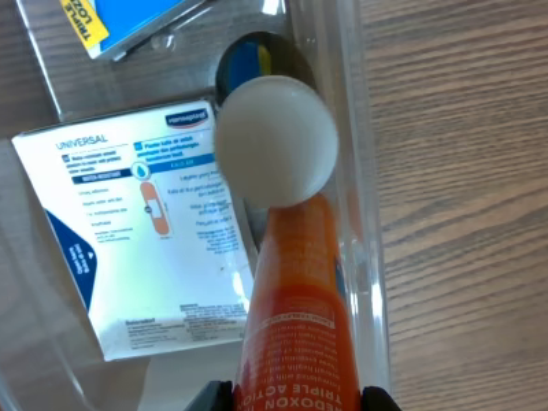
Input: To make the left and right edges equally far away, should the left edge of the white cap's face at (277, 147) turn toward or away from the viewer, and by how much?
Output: turn it 1 degree toward the viewer
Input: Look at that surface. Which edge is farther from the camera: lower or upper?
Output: lower
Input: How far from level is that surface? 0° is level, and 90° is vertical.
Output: 3 degrees
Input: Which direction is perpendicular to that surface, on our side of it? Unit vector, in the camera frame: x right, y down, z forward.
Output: (-0.03, 0.29, -0.96)
